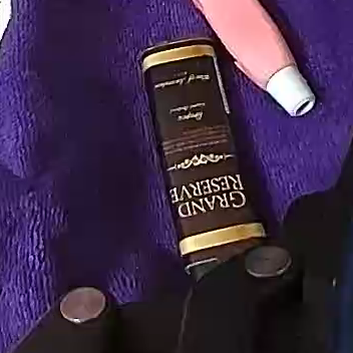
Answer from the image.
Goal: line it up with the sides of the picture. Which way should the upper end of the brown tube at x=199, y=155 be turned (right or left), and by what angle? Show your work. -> Ends: upper x=177, y=42; lower x=227, y=266
Result: Turn it 13 degrees right
